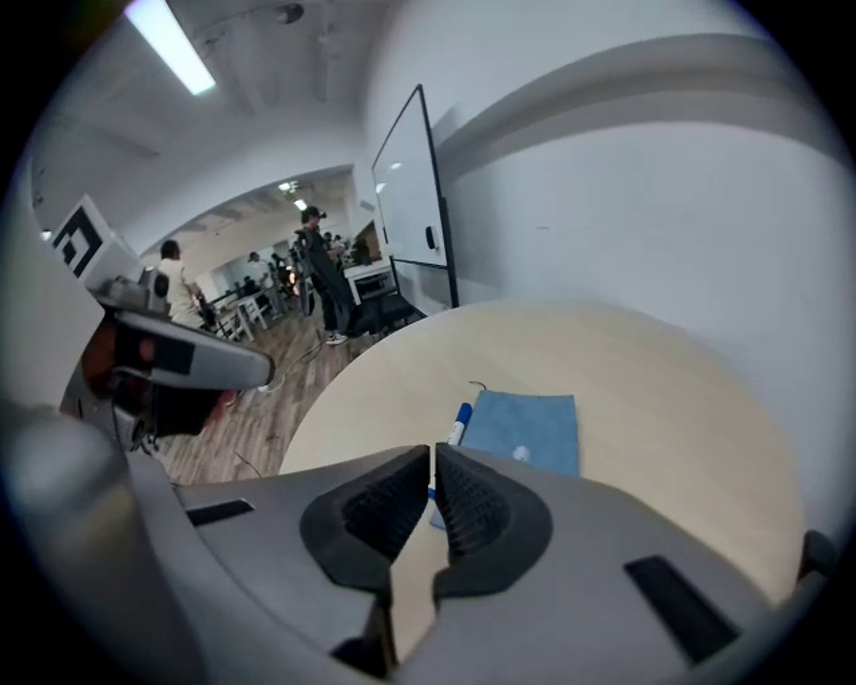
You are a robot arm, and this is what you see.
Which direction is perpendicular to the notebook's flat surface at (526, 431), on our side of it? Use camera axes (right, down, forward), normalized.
[-0.22, -0.85, -0.47]
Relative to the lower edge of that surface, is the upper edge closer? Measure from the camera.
nope
